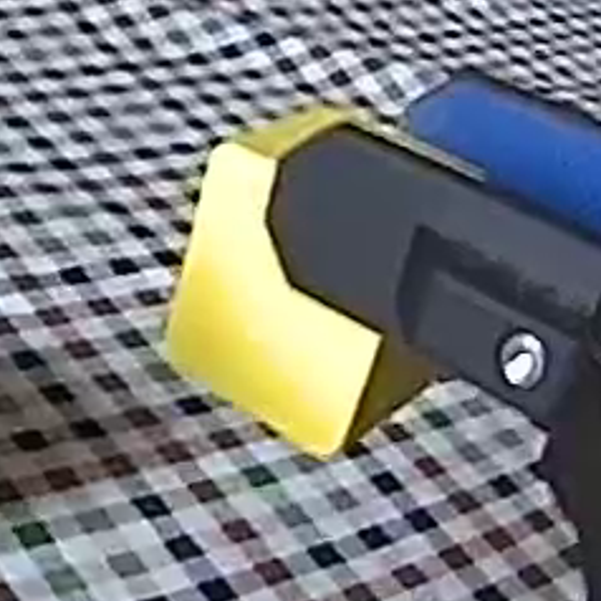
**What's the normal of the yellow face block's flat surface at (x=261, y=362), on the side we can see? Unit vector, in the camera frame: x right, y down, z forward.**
[-0.51, 0.27, -0.82]

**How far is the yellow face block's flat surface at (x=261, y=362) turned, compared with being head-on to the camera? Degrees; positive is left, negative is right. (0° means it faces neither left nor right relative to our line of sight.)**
34

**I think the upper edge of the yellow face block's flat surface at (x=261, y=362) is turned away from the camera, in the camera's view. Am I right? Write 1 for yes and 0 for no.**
0

